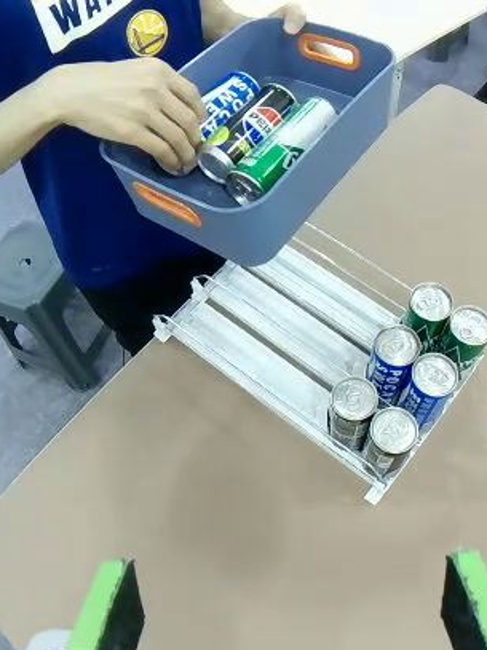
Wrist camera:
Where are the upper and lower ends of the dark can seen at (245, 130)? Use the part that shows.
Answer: (287, 89) and (204, 172)
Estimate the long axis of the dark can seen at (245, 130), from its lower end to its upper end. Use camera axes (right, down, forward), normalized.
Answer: x=0.58, y=-0.76, z=0.30
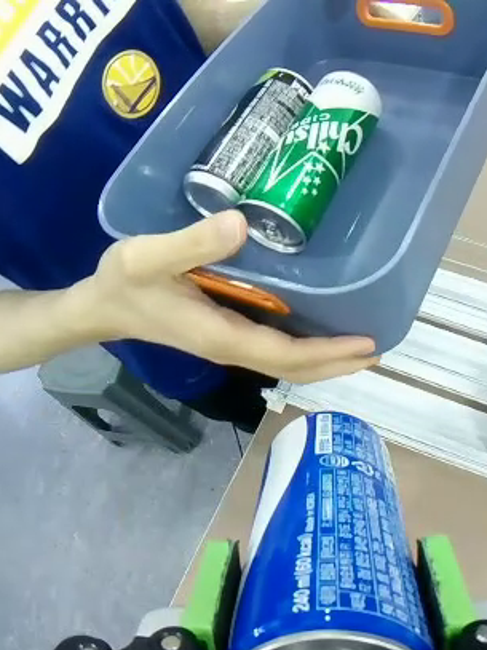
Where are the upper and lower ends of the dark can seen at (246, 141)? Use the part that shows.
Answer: (295, 72) and (199, 212)
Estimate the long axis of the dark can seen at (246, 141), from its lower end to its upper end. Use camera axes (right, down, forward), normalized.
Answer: x=0.46, y=-0.86, z=0.23
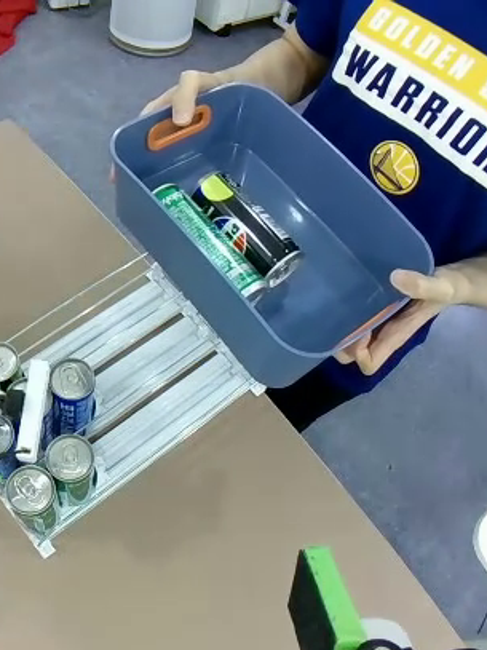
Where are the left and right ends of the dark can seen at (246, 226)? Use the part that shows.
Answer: (199, 182) and (292, 271)
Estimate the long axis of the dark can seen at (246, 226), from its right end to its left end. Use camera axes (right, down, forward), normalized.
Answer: x=-0.69, y=-0.72, z=0.13
